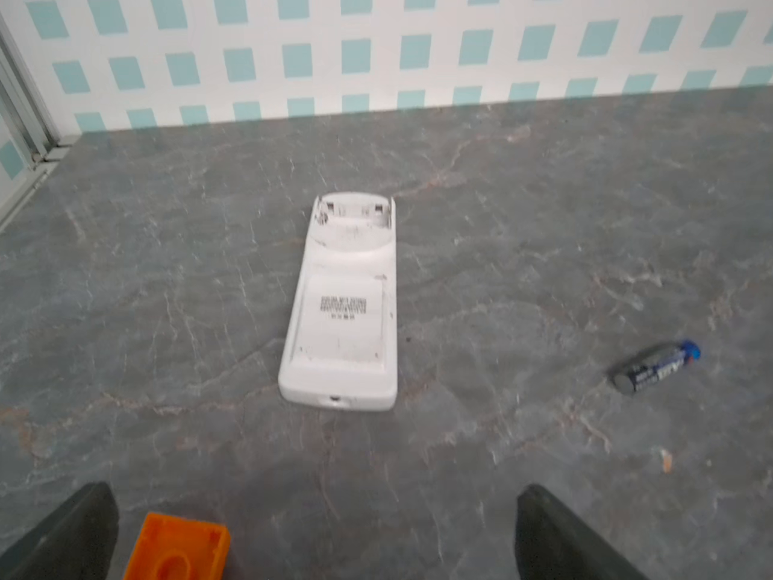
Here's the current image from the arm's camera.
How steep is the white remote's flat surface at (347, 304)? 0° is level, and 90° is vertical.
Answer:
2°
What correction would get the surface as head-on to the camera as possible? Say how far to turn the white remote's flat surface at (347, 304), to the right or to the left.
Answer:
turn it left by 3°
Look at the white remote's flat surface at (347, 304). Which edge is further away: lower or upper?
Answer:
upper
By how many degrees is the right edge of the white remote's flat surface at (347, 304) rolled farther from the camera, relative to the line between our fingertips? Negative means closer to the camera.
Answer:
-2
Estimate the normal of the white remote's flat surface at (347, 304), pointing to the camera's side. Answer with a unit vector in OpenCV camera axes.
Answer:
(0.11, -0.69, -0.71)
